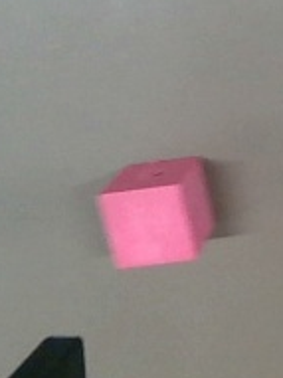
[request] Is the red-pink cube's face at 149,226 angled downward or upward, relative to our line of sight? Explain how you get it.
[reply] Normal (right, down, forward): [-0.34, 0.37, -0.87]
Result: Down.
